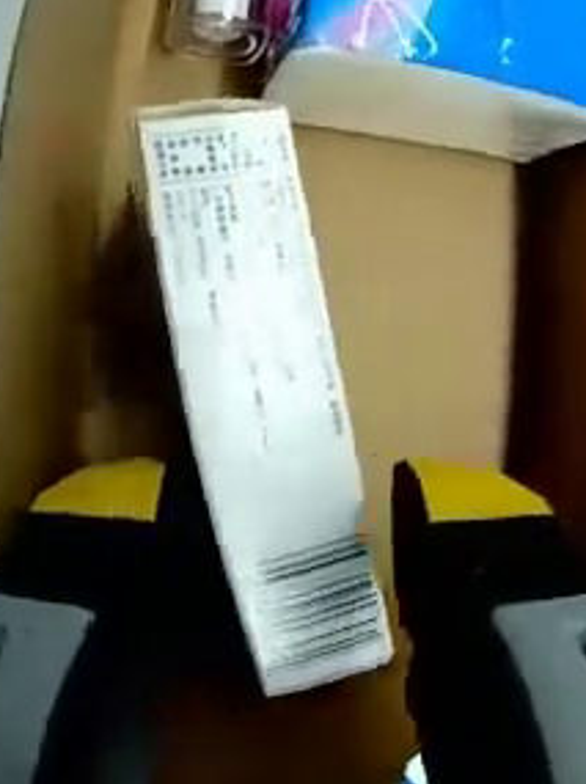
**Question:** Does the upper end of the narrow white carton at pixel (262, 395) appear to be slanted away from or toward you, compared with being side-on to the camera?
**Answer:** toward

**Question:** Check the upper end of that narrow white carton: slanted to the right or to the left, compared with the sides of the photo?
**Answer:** left

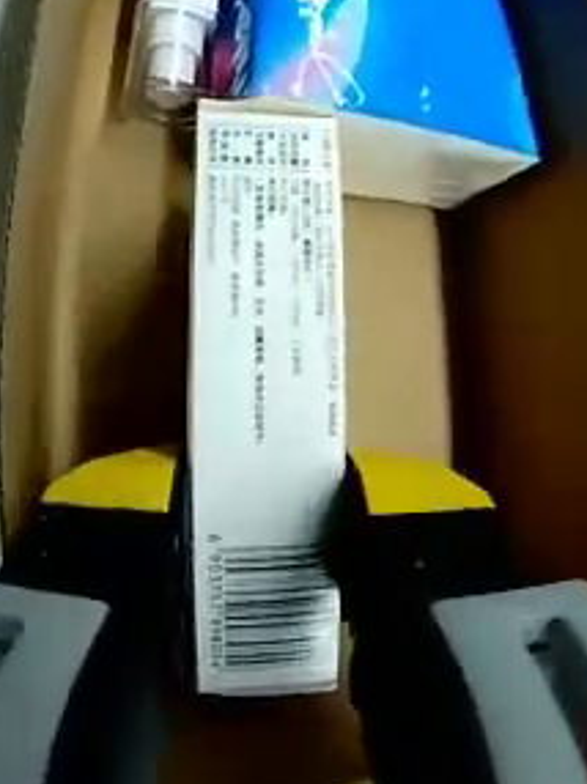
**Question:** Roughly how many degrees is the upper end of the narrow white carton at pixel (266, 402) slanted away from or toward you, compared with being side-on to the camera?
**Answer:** 8 degrees toward

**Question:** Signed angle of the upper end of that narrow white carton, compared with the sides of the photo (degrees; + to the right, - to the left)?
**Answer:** 1

